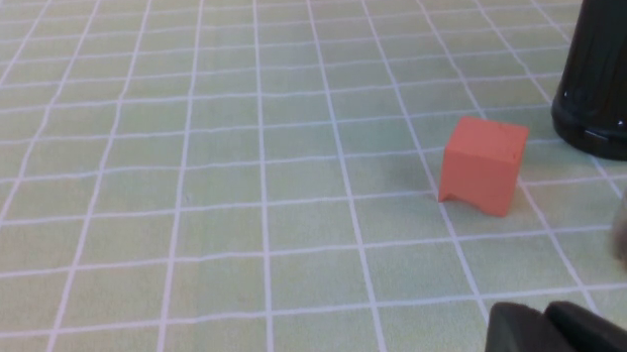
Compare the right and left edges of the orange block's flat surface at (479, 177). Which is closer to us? Right
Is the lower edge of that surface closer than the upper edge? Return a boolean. False
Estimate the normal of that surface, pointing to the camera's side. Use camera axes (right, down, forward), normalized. (-0.41, 0.55, -0.73)
